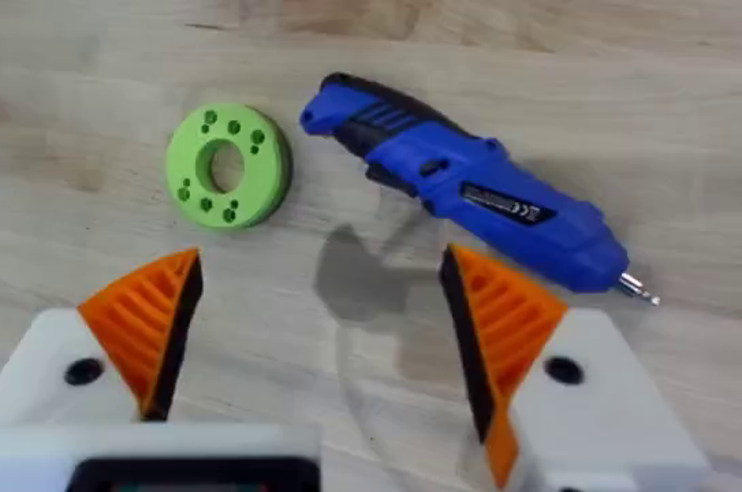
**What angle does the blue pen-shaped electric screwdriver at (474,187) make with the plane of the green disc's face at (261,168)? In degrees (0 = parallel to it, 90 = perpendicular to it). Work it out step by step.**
Ends: right (657,304); left (317,86)
Axis, left to right (right, down, forward): [0.81, 0.58, -0.13]
Other normal: [-0.17, 0.07, -0.98]
Result: 1°

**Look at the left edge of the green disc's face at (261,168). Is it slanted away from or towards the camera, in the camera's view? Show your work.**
Normal (right, down, forward): [-0.17, 0.07, -0.98]
Result: away from the camera

